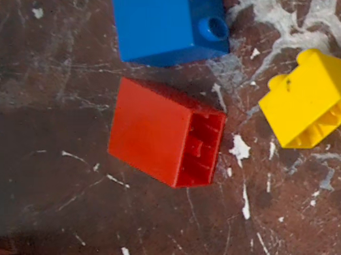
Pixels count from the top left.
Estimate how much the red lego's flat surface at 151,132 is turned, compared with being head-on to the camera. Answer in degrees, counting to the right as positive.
-55
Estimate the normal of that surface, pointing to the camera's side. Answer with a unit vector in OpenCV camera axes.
(-0.81, 0.00, -0.59)
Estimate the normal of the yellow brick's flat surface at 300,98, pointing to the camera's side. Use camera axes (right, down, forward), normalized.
(-0.80, 0.01, -0.60)
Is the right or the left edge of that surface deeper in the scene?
Left
